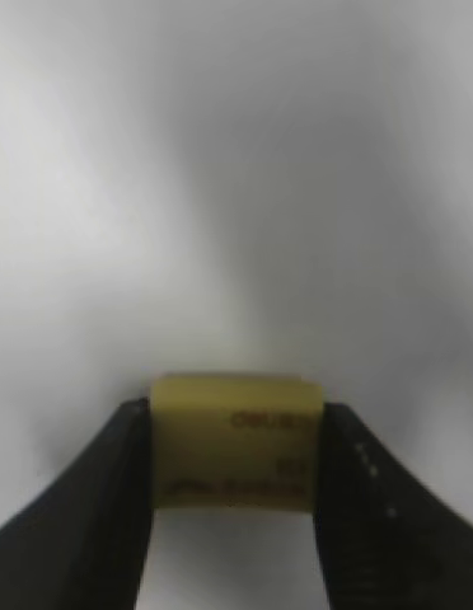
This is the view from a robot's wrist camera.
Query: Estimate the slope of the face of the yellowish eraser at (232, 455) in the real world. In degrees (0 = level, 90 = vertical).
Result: 8 deg
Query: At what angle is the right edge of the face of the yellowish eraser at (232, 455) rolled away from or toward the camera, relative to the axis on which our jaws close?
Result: 0 deg
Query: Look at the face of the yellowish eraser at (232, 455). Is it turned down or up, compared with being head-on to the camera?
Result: down
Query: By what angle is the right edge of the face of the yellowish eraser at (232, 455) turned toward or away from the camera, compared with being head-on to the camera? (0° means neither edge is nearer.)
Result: away by 1 deg
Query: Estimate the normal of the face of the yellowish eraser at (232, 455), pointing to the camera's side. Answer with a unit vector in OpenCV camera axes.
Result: x=0.02, y=0.13, z=-0.99
